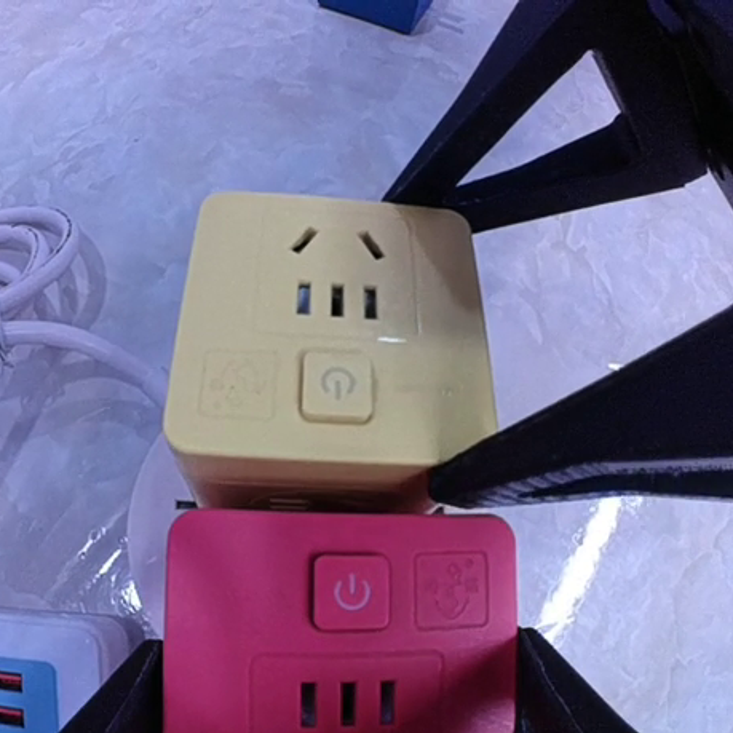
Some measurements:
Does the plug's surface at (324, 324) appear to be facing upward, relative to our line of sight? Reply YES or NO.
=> YES
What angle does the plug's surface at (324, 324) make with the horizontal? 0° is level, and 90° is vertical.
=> 3 deg
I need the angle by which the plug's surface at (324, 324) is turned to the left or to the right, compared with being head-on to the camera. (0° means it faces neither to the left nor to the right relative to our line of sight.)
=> to the right by 7 deg
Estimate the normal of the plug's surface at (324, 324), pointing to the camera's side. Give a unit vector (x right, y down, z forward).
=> [0.17, -0.43, -0.89]
